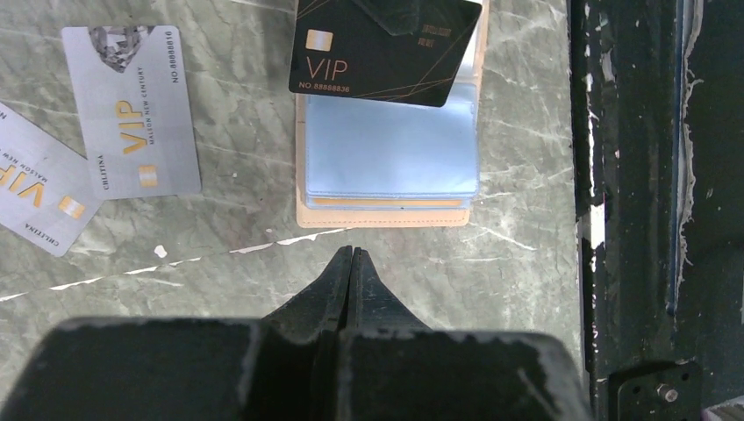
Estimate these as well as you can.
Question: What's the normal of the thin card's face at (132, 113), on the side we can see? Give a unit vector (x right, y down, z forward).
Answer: x=0.15, y=0.19, z=-0.97

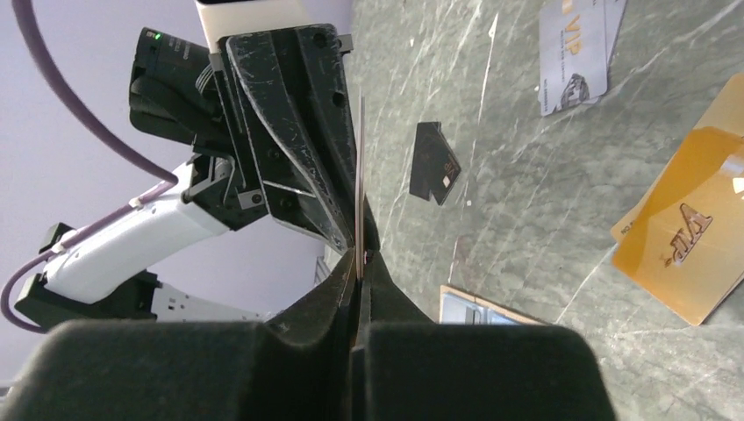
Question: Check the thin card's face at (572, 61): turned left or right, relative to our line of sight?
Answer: Left.

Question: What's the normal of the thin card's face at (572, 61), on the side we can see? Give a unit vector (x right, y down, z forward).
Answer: x=-0.93, y=-0.05, z=-0.37

